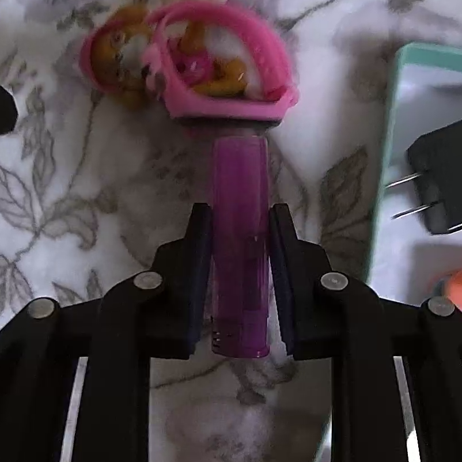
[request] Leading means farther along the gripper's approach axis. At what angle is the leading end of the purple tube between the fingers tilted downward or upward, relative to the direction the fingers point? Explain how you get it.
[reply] Ends: upper [239, 136]; lower [243, 357]
Axis, lower to upper (right, down, forward): (-0.02, -0.98, -0.18)
Fingers: (0.01, -0.54, 0.84)
Result: 68° up
